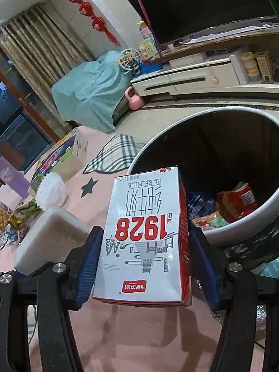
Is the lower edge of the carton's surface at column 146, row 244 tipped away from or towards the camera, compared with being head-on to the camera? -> towards
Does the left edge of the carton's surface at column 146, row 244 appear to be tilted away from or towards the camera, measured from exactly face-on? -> away
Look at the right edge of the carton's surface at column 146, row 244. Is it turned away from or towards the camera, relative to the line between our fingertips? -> towards
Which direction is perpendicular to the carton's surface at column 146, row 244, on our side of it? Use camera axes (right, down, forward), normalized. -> [-0.33, -0.60, -0.73]
